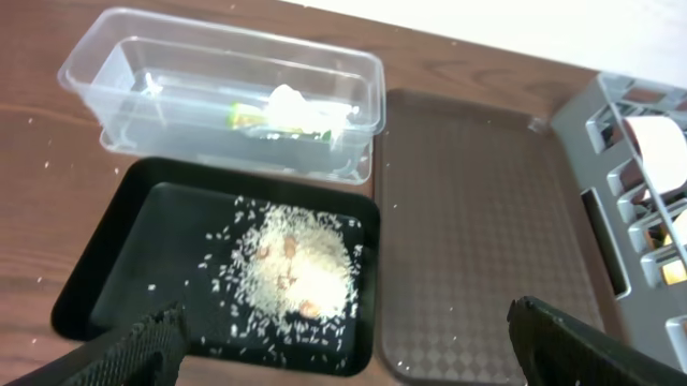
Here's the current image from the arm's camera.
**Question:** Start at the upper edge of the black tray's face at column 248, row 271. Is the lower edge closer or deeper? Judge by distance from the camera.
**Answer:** Closer

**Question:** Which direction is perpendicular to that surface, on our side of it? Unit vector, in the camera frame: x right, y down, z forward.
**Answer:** [0.17, -0.50, -0.85]

